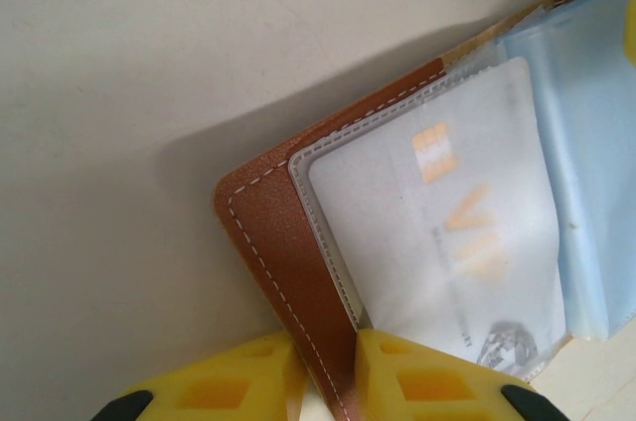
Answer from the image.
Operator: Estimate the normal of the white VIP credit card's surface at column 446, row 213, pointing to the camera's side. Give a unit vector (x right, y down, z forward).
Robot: [0.40, 0.20, -0.89]
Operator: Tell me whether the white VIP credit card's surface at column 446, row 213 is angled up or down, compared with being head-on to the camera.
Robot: Down.
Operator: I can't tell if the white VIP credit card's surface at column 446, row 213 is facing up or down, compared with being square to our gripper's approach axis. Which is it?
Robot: Up.
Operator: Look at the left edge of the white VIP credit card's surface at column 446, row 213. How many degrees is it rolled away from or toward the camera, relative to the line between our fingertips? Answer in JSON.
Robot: {"direction": "toward", "degrees": 25}
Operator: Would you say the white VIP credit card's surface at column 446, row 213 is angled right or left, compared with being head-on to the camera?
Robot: Right.
